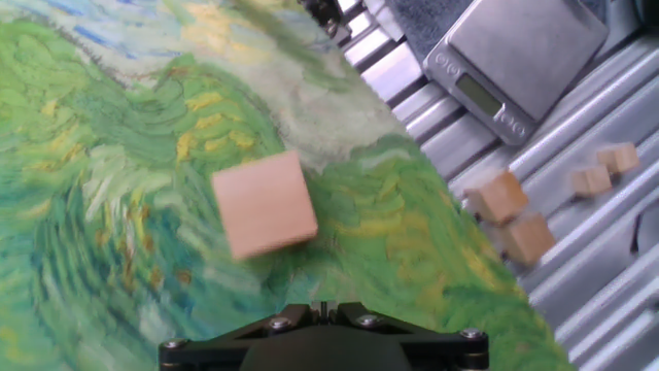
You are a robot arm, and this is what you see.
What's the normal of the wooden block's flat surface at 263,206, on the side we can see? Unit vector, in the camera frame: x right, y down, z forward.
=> [0.08, -0.01, -1.00]
